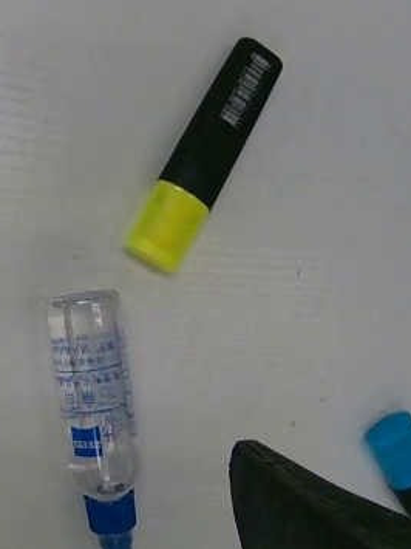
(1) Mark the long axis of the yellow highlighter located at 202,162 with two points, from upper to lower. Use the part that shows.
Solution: 264,45 and 148,263
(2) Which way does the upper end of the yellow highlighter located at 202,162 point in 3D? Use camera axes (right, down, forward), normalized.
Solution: x=0.45, y=-0.86, z=0.22
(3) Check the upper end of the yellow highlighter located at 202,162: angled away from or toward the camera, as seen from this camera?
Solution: Away.
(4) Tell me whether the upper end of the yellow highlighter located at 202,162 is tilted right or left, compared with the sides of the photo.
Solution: Right.
